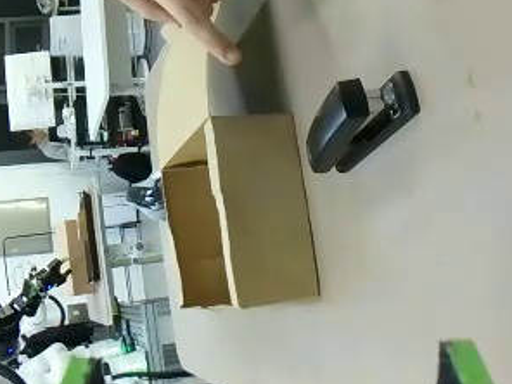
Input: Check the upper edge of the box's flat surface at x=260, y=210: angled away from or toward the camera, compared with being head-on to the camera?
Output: Away from the camera.
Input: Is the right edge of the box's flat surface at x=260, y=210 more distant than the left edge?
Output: Yes.
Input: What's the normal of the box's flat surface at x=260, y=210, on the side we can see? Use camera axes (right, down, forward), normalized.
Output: x=0.33, y=-0.17, z=-0.93
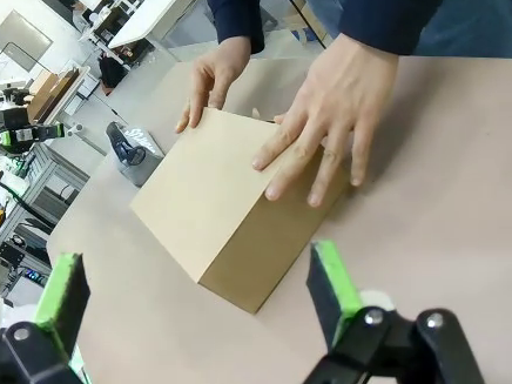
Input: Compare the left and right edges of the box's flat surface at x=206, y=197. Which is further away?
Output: The left edge.
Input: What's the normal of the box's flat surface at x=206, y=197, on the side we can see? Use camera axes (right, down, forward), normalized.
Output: x=-0.60, y=-0.55, z=-0.59
